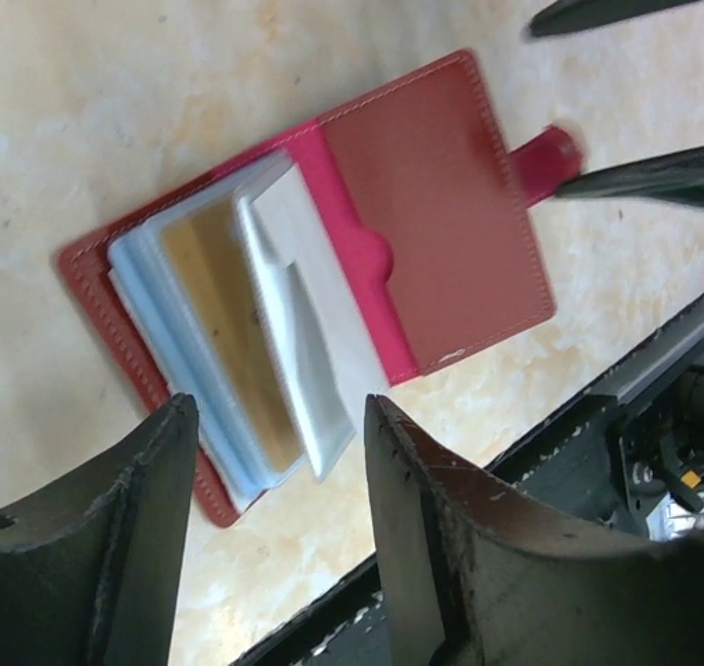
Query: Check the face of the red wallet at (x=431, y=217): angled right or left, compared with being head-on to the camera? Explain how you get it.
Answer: Normal (right, down, forward): x=0.12, y=0.30, z=-0.95
Result: right
